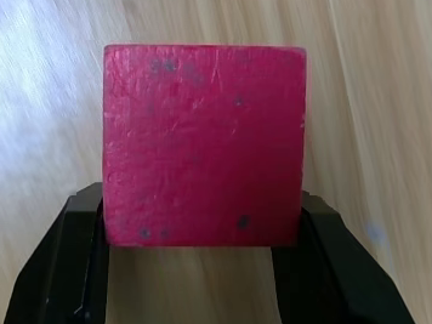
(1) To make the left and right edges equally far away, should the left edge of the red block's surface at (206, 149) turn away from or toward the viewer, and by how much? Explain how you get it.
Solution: Normal (right, down, forward): [0.14, 0.08, -0.99]
Result: turn it away from the viewer by 7°
